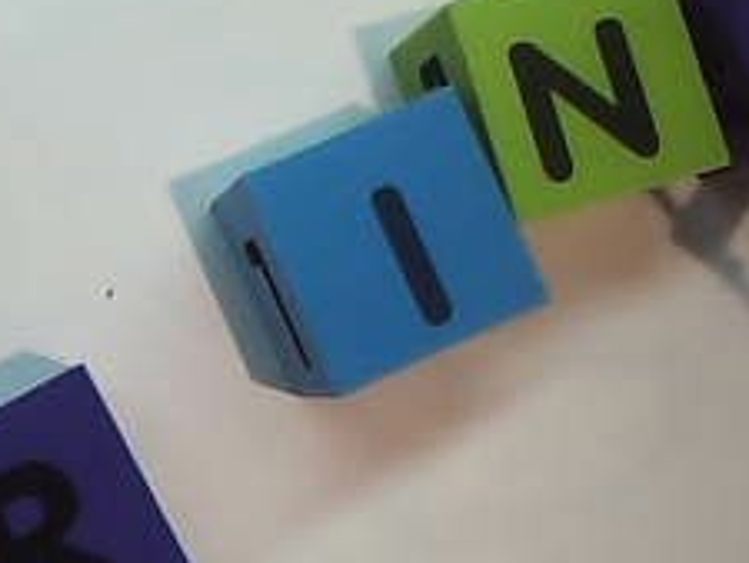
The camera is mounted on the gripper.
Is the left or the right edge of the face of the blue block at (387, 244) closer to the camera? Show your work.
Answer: Normal (right, down, forward): (0.26, -0.05, -0.96)
Result: The left edge
